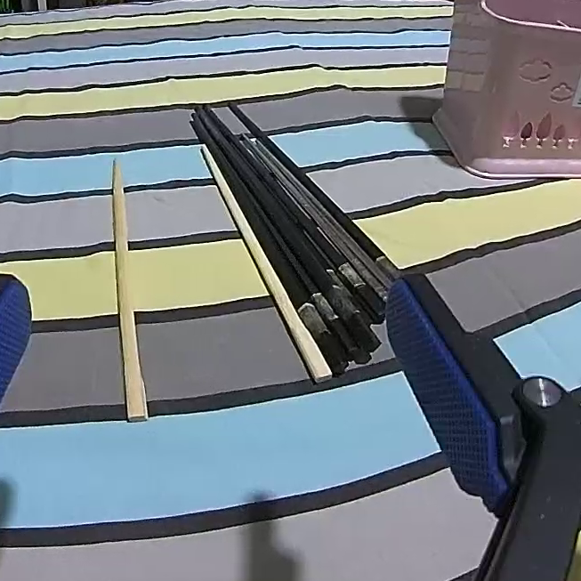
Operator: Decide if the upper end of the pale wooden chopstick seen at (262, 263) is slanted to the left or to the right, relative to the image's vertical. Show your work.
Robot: Ends: upper (201, 145); lower (323, 379)
Result: Left.
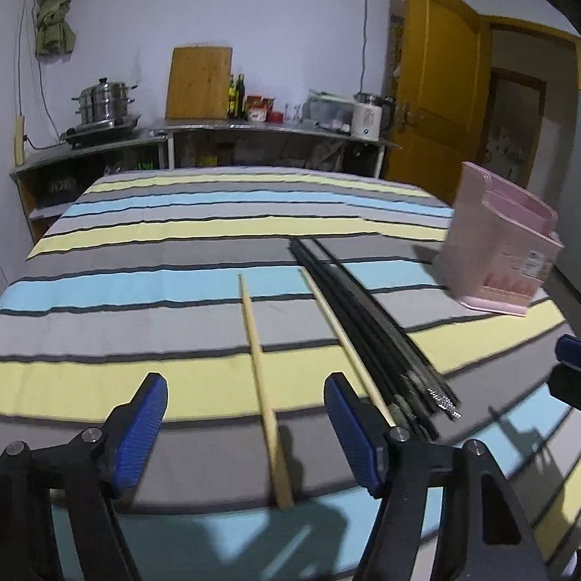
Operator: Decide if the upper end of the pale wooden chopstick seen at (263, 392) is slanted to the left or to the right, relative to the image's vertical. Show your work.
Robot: Ends: upper (240, 274); lower (286, 508)
Result: Left.
